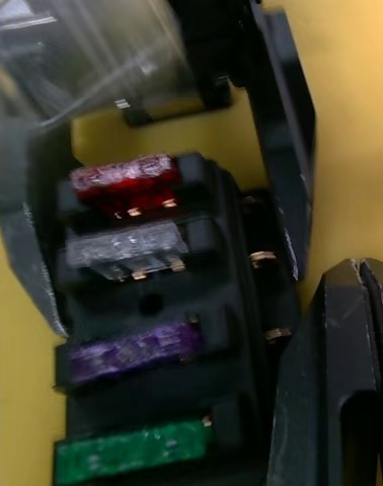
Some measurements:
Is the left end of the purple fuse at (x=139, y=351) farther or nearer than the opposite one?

farther

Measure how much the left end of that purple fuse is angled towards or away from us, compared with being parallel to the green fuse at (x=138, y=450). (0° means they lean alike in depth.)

3 degrees away

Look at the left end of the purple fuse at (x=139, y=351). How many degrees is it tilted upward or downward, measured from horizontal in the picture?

16 degrees down

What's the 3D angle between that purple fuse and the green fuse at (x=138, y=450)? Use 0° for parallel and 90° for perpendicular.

6 degrees

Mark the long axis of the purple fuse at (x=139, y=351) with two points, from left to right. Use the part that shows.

(x=69, y=370) and (x=199, y=333)

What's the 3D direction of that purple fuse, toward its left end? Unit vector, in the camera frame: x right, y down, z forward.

(-0.91, 0.28, 0.32)

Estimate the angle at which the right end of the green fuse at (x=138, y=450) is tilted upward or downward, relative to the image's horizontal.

11 degrees up

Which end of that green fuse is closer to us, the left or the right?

right

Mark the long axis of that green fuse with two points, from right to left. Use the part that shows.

(x=211, y=436) and (x=54, y=466)

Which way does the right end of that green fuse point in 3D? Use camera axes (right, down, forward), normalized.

(0.94, -0.18, -0.29)

